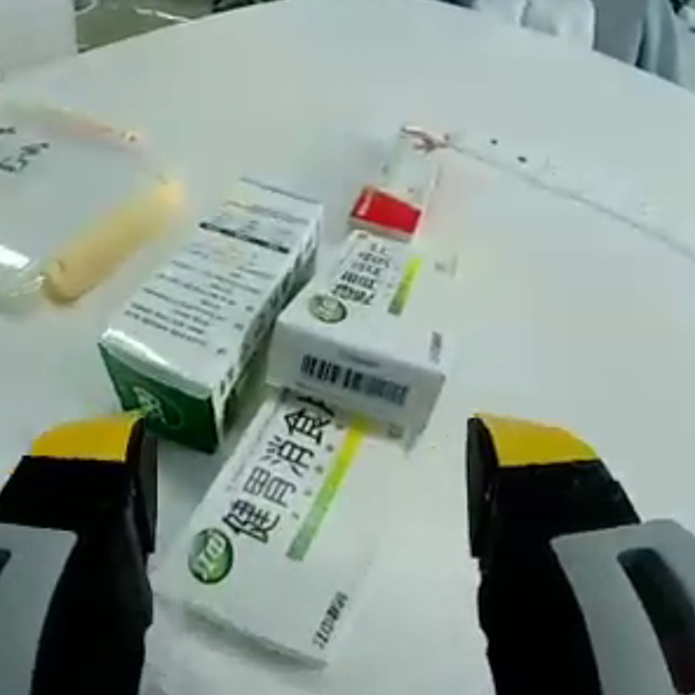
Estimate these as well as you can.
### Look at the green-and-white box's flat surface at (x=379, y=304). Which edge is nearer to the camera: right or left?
Left.

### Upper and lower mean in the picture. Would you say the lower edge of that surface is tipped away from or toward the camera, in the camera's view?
Toward.

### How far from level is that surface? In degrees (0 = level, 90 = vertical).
19°.

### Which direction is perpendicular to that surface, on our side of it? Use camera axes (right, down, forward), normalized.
x=0.23, y=-0.80, z=-0.55

